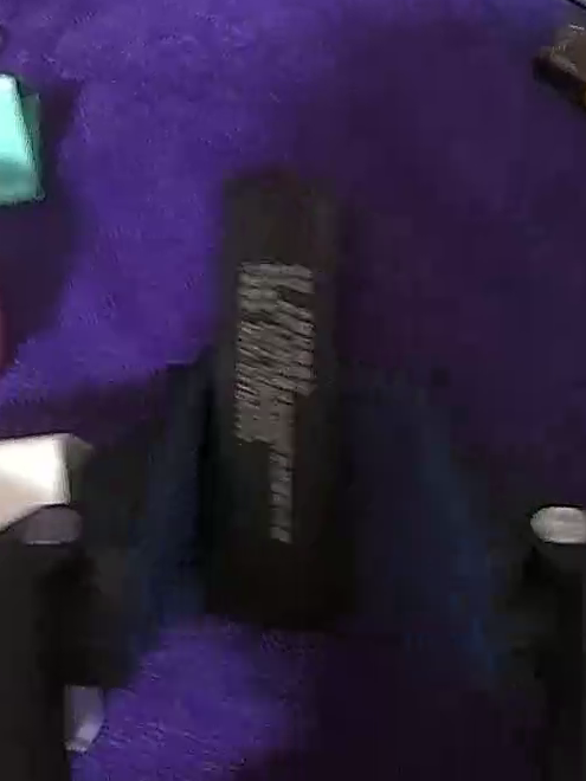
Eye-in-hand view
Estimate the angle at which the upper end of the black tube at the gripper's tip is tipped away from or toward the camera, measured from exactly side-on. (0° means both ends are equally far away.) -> away by 11°
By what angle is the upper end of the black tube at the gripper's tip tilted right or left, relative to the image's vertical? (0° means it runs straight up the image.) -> right by 2°
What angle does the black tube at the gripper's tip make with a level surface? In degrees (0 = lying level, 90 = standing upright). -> 2°
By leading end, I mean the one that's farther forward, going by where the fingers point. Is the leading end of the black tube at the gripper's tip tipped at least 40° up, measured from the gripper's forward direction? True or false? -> true
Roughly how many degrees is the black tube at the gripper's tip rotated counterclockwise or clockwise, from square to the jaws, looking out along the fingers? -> clockwise by 1°
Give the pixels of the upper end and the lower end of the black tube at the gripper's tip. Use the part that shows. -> (x=283, y=170) and (x=271, y=629)
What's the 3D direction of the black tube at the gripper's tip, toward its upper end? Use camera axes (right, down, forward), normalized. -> [0.02, -0.98, 0.19]
